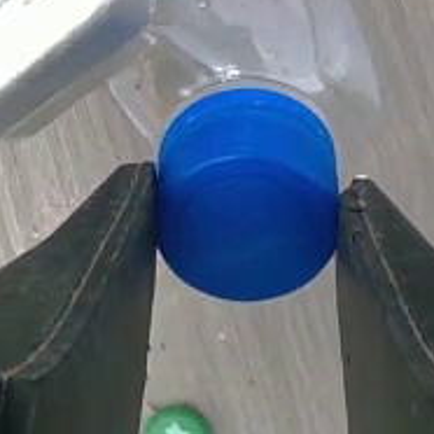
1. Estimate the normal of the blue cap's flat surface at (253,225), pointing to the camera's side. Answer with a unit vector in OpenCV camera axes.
x=0.01, y=0.57, z=-0.82
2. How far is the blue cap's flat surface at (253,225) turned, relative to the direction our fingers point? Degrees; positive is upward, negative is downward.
24
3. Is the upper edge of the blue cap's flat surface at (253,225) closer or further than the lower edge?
closer
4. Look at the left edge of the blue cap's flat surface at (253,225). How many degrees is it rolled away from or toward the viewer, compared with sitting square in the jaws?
toward by 3°
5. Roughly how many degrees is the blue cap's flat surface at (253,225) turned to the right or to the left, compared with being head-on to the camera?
right by 3°
